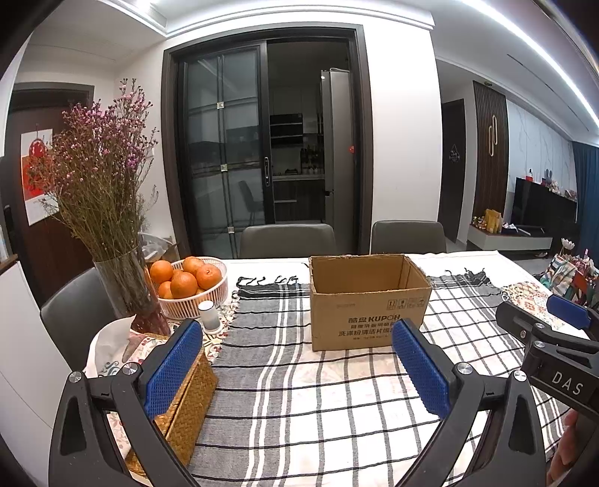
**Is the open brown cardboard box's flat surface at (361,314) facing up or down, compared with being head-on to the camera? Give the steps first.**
Normal (right, down, forward): [-0.02, 0.39, -0.92]
Result: Down

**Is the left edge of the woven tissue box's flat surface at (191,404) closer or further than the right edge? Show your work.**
Normal (right, down, forward): [1.00, -0.02, -0.05]
Result: Closer

